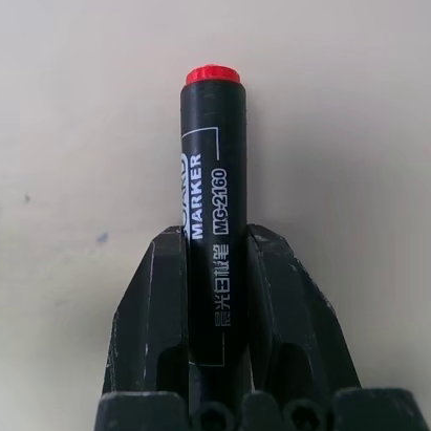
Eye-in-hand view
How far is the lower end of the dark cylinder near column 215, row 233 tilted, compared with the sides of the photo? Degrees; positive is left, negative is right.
-1
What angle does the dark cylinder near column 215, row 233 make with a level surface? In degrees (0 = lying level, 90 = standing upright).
4 degrees.
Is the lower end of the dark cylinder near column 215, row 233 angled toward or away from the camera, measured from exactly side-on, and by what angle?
Toward by 3 degrees.
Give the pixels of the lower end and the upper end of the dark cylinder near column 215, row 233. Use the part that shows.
column 218, row 405 and column 212, row 65
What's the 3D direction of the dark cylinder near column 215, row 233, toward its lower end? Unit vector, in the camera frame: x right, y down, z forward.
x=0.02, y=1.00, z=-0.09
